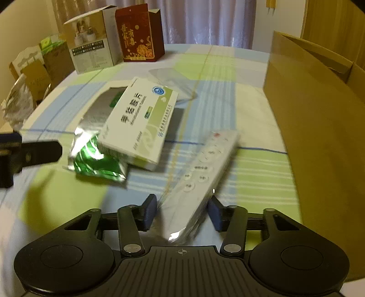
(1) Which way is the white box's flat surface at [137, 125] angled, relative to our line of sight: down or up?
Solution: up
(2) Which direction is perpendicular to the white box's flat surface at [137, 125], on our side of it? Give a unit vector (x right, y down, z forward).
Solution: [0.31, -0.47, -0.83]
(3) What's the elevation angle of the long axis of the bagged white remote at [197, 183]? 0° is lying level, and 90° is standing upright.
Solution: 1 degree
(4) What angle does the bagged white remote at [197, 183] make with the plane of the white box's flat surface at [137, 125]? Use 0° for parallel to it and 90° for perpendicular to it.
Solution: 1 degree
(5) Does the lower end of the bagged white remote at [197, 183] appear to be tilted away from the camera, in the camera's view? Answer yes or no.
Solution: no
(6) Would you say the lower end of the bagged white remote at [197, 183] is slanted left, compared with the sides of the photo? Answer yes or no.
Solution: yes
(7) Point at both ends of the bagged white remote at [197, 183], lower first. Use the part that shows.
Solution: [163, 238] and [229, 127]
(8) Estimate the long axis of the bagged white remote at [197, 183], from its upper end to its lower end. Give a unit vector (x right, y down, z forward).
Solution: [-0.50, 0.66, -0.55]
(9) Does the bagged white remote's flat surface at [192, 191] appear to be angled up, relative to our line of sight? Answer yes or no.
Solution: yes
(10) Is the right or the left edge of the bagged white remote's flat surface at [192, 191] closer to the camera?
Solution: right
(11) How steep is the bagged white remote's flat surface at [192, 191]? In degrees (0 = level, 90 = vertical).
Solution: 14 degrees
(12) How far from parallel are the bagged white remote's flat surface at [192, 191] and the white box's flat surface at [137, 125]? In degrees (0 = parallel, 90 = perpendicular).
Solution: 37 degrees
